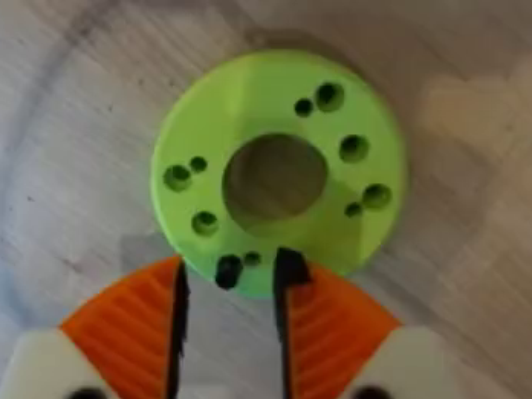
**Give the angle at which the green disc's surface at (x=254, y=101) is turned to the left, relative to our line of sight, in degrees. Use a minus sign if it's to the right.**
-1

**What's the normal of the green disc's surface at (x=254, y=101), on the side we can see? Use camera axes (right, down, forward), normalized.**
[0.04, 0.26, -0.96]

